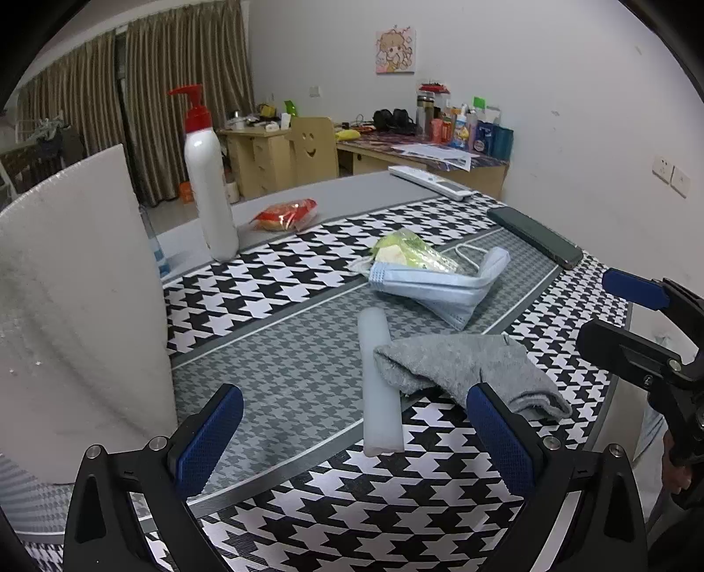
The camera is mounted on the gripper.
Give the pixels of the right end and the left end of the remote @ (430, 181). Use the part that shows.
(471, 197) and (388, 167)

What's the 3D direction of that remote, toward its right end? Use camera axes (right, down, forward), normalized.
(0.60, 0.50, -0.62)

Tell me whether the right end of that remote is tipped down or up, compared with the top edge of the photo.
down

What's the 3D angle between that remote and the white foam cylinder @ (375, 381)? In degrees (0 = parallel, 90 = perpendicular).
33°

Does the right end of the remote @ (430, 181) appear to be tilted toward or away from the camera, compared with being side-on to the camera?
toward the camera

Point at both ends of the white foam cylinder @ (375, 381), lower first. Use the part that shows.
(385, 455) and (365, 307)

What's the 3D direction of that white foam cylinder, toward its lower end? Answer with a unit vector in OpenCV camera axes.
(0.06, 0.66, -0.75)

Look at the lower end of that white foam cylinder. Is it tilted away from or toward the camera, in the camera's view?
toward the camera

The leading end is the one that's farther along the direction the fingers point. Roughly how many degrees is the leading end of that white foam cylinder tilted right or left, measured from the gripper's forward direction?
4° left

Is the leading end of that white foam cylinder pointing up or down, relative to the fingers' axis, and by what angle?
31° up

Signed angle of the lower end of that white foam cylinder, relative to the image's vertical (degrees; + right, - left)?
7

